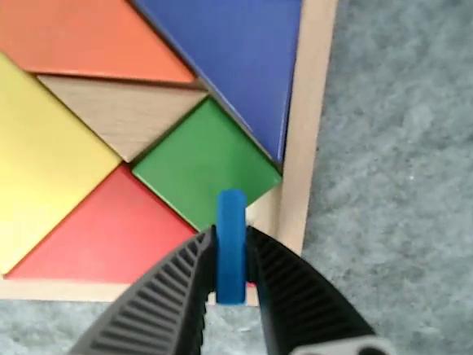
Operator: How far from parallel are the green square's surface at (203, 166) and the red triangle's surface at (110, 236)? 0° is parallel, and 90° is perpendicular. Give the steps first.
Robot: Normal (right, down, forward): (0.01, 0.36, -0.93)
Other normal: (-0.02, 0.41, -0.91)
Result: 4°
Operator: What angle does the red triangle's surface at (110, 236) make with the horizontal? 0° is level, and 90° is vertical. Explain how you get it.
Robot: Normal (right, down, forward): (-0.02, 0.41, -0.91)
Up: (-0.01, 0.41, -0.91)
Result: 0°
